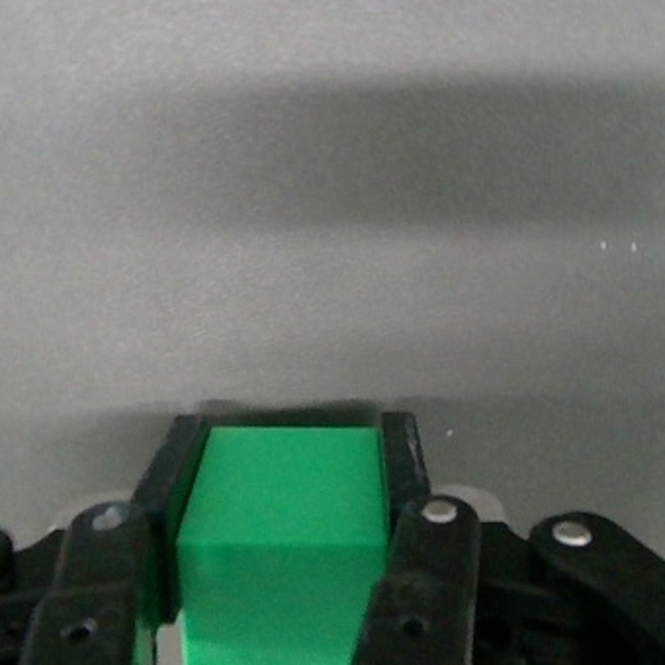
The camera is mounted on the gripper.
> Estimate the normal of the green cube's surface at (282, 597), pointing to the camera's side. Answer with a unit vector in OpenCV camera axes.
x=0.01, y=0.46, z=-0.89
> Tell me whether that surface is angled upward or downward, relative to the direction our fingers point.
down
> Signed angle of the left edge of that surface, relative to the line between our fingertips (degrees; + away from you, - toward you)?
-1
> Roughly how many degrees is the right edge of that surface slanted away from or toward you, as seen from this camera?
toward by 3 deg
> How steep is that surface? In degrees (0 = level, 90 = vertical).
5 deg
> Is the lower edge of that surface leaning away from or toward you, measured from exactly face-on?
away
